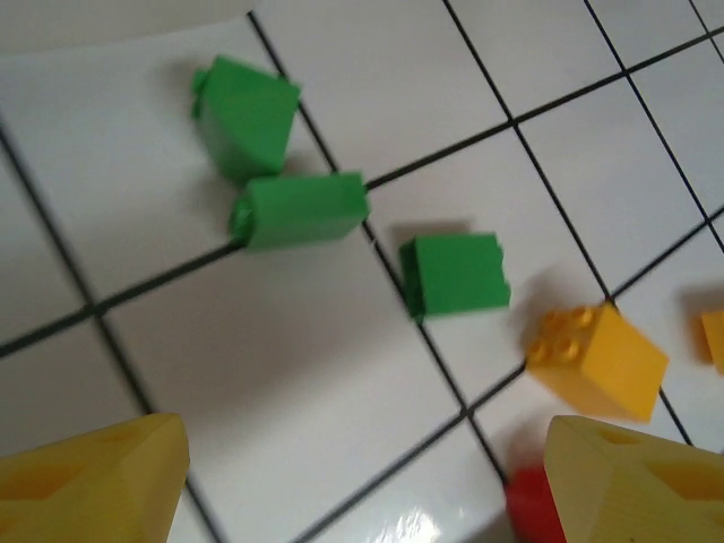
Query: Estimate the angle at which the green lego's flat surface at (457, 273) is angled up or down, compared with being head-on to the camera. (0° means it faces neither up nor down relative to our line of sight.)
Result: up by 14°
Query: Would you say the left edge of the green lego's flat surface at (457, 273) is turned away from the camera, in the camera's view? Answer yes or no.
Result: no
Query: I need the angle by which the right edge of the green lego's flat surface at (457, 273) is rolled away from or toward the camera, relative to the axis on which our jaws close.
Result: away from the camera by 20°
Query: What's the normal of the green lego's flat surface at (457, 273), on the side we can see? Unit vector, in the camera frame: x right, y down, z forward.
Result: [0.35, -0.20, -0.92]
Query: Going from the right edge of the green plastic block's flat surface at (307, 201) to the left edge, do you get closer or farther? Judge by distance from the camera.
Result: closer
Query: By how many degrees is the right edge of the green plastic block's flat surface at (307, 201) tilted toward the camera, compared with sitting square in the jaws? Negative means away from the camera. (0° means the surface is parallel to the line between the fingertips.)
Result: -21
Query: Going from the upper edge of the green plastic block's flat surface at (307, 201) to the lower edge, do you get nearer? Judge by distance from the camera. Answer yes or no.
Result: yes
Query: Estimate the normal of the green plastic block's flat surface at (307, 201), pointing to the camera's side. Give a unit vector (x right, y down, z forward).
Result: [0.35, -0.13, -0.93]
